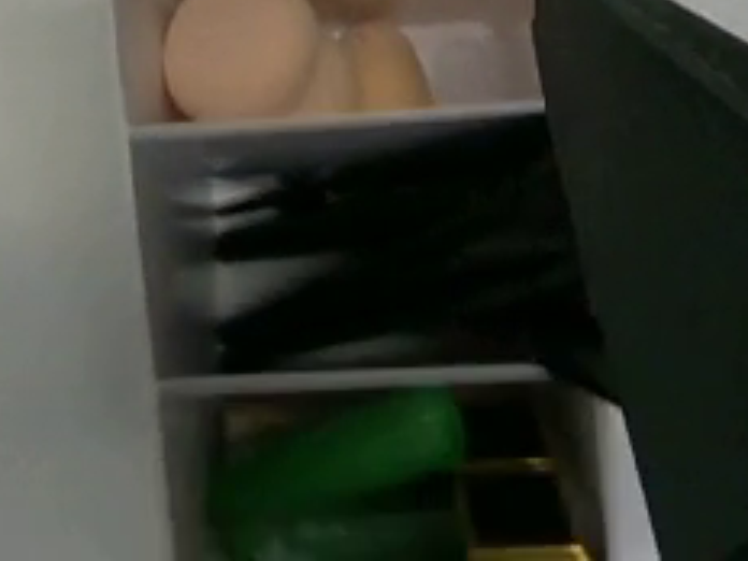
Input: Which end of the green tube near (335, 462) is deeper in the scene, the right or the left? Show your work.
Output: Ends: right (461, 421); left (207, 503)
Axis, left to right (right, down, forward): [0.92, -0.33, -0.23]
Result: left
